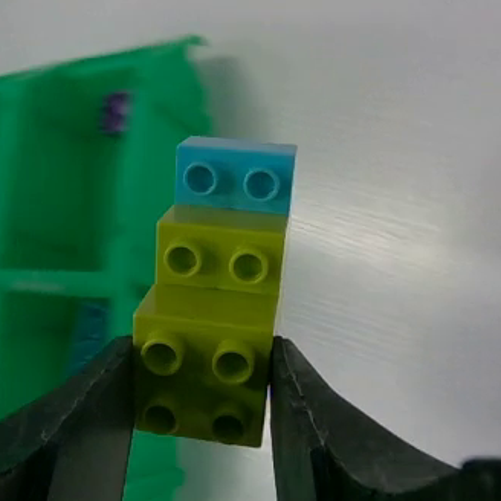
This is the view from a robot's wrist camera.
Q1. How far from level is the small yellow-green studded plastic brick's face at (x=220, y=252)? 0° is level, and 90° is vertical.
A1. 28 degrees.

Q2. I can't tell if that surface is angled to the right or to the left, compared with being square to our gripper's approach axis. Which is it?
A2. Left.

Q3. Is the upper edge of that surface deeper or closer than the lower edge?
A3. Closer.

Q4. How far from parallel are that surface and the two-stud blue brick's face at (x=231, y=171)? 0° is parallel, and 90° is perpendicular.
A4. 3 degrees.

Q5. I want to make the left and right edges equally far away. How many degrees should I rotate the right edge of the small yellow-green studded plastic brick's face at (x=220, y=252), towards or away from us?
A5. Turn it away from us by 9 degrees.

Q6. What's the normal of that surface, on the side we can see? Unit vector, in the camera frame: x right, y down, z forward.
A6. x=-0.10, y=0.17, z=-0.98

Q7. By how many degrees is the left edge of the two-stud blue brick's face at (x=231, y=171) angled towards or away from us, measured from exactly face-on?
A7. Away by 5 degrees.

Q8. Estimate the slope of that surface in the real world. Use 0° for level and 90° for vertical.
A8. 30 degrees.

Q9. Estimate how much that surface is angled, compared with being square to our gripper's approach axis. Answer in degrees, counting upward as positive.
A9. 39

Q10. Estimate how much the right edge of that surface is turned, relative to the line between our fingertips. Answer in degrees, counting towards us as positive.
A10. 5

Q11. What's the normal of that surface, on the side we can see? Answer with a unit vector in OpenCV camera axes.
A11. x=-0.05, y=0.15, z=-0.99

